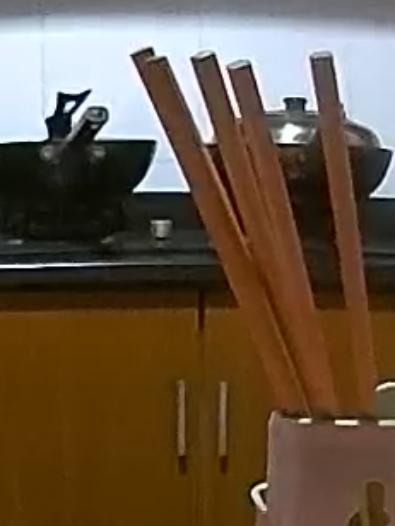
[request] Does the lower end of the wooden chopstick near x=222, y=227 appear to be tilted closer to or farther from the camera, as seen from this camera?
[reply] farther from the camera
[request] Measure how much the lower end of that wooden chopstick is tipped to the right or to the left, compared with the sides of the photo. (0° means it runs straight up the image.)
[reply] to the right by 23 degrees
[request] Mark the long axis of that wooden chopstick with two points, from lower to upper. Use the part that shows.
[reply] x=294, y=410 and x=144, y=48
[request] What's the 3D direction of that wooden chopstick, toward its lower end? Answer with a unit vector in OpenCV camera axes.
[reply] (0.37, 0.91, 0.17)
